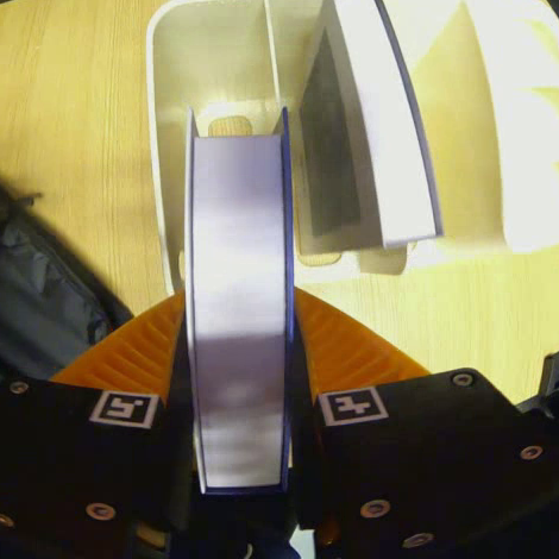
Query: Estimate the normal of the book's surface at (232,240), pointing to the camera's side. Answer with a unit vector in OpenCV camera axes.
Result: x=0.12, y=0.13, z=-0.98
